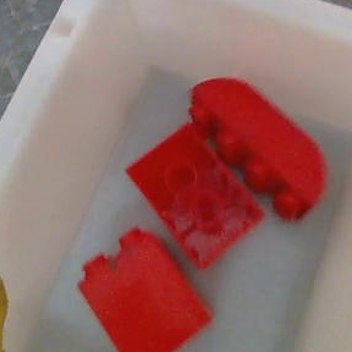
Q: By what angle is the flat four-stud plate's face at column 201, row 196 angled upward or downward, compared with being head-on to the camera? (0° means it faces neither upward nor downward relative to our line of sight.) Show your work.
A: Normal (right, down, forward): [-0.07, -0.19, -0.98]
Result: Upward by 9 degrees.
